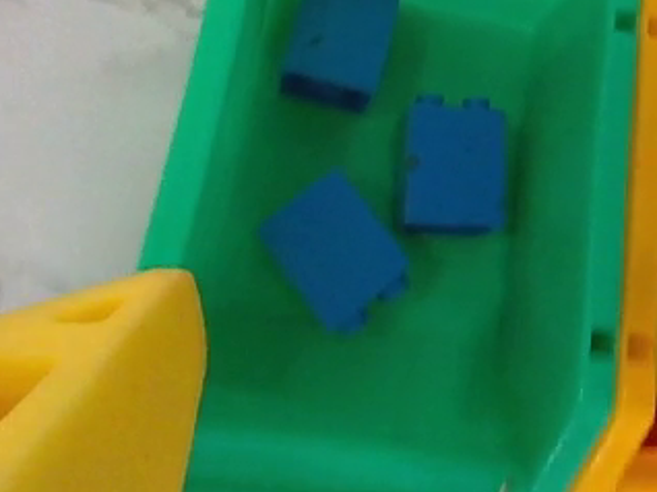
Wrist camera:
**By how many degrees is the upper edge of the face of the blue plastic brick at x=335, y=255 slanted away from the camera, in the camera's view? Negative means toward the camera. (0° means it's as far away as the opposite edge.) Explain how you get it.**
Normal (right, down, forward): x=0.04, y=-0.07, z=-1.00
Result: 3

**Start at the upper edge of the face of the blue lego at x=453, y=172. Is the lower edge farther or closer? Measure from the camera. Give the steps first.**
Normal (right, down, forward): x=0.06, y=-0.09, z=-0.99
Result: closer

